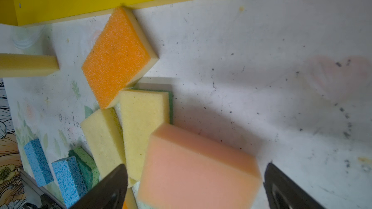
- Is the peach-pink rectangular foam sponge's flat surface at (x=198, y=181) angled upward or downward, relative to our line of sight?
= downward
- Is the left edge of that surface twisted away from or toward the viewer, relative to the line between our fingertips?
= away from the viewer
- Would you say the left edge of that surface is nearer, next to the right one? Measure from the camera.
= no
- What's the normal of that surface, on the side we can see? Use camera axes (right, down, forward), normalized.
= (-0.28, 0.22, -0.93)
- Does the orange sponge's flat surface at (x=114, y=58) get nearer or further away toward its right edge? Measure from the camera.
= nearer
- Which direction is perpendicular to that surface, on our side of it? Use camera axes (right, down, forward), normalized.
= (-0.49, 0.26, -0.83)
